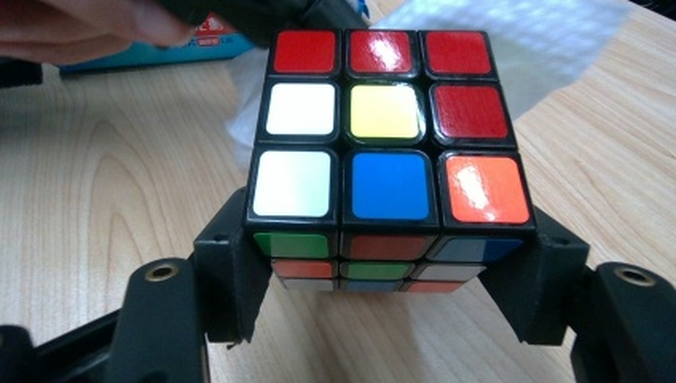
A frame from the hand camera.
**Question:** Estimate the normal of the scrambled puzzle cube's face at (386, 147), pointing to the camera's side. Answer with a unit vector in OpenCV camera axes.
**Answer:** [0.01, -0.47, -0.89]

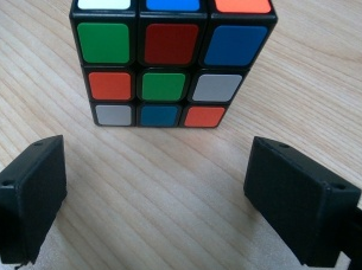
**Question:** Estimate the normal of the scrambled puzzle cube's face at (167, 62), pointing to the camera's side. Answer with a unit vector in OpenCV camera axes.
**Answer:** [0.08, 0.86, -0.51]

